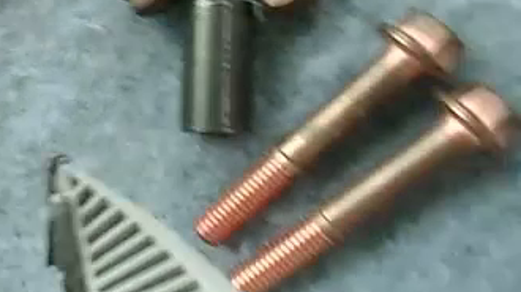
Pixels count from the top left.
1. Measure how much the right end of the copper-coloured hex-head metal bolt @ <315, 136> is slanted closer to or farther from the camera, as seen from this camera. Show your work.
Ends: right <442, 24>; left <201, 237>
Axis, left to right (right, down, forward): [0.72, -0.69, -0.11]
Result: 3 degrees closer.
